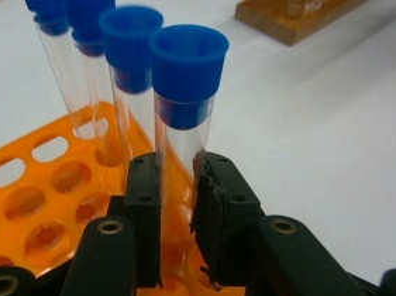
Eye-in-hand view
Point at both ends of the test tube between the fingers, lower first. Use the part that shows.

(173, 244) and (191, 26)

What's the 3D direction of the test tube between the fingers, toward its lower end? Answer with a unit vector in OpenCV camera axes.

[-0.10, 0.70, 0.71]

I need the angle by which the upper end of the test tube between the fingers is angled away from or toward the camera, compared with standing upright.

away by 4 degrees

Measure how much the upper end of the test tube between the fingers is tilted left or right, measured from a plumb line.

right by 2 degrees

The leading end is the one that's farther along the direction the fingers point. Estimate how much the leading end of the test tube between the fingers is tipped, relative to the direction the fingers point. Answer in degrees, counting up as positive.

-58

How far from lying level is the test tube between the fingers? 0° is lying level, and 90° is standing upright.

85 degrees

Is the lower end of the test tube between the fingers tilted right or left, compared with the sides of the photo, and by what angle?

left by 5 degrees

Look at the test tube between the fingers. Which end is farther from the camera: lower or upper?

lower

